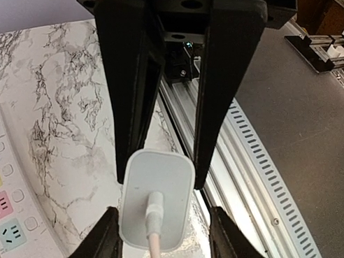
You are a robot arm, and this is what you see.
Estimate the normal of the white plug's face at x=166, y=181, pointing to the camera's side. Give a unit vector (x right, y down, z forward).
(-0.07, -0.16, -0.98)
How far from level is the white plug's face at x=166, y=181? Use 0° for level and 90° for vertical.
27°
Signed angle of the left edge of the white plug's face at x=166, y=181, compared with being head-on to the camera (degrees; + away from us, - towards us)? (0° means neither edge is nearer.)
6
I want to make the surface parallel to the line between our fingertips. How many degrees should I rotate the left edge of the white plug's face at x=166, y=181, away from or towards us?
turn it towards us by 5°
